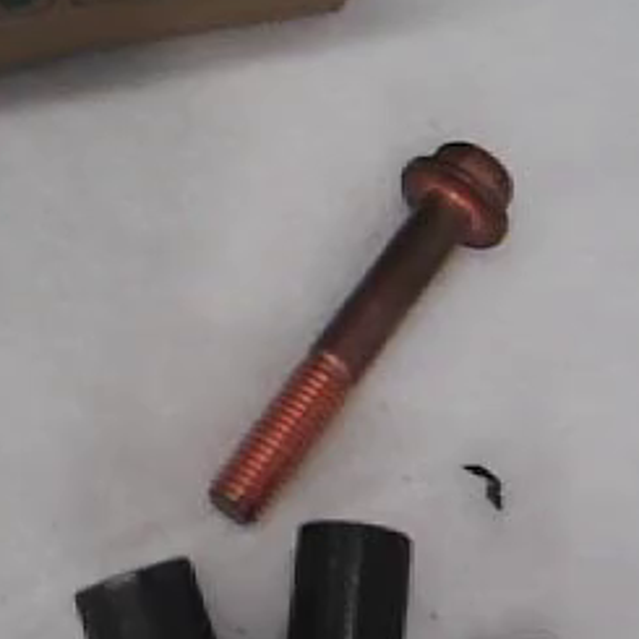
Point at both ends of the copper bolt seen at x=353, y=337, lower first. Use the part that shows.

x=223, y=513 and x=489, y=153

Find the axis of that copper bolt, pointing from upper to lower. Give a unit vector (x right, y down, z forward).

(-0.55, 0.72, -0.42)

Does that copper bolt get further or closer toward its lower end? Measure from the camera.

Closer

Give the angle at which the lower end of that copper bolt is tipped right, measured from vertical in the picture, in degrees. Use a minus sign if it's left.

-36

